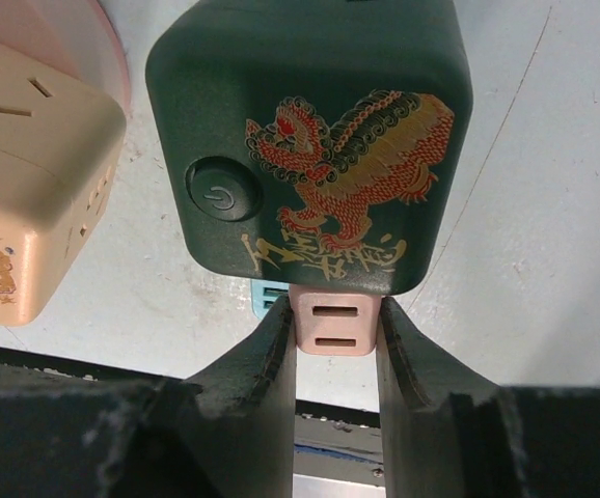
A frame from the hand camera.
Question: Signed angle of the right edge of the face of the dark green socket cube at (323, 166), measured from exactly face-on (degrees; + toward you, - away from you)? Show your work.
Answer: Normal (right, down, forward): (-0.07, 0.67, -0.74)
Result: 3

